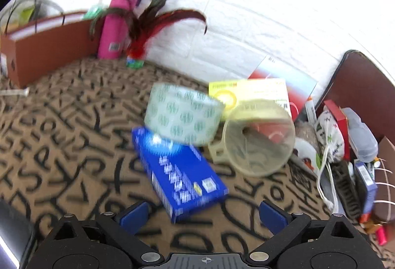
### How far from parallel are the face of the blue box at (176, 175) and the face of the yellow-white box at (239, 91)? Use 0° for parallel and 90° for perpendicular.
41°

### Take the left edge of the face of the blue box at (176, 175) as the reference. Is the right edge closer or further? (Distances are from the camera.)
further

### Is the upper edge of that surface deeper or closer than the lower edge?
deeper

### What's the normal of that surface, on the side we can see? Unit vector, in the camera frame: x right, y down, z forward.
(0.23, -0.76, -0.61)

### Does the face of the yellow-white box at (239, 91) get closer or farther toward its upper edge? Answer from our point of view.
farther

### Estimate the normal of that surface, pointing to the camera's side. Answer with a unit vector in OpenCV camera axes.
(-0.28, -0.37, -0.89)

